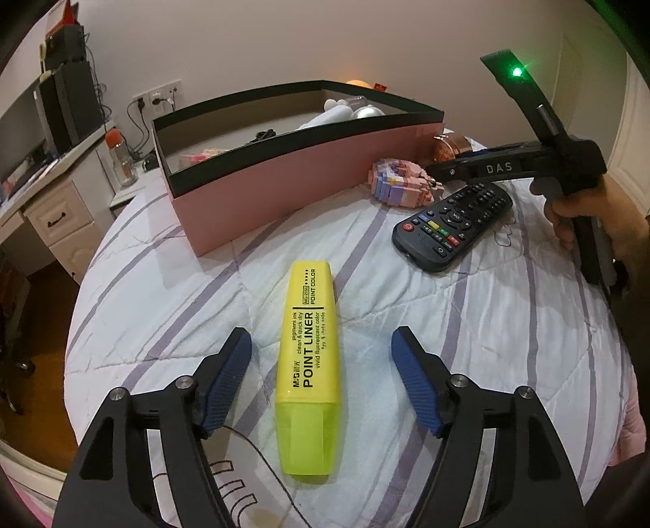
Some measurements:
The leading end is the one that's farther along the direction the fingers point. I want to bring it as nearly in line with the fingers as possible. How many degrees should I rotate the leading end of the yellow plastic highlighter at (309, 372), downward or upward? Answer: turn it downward by 33 deg
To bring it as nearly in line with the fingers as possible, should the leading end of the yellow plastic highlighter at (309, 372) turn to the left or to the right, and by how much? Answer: 0 deg
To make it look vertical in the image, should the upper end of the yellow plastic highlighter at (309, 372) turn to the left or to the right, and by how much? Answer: turn it to the left by 1 deg
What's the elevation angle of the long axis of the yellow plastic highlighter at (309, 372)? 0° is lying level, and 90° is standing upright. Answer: 1 deg
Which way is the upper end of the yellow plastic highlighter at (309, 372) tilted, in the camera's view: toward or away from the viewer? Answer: away from the viewer
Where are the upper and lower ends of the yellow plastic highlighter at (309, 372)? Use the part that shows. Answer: (311, 261) and (308, 481)
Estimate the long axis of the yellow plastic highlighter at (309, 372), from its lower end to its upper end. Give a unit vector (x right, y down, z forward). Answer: [-0.02, -0.74, 0.68]
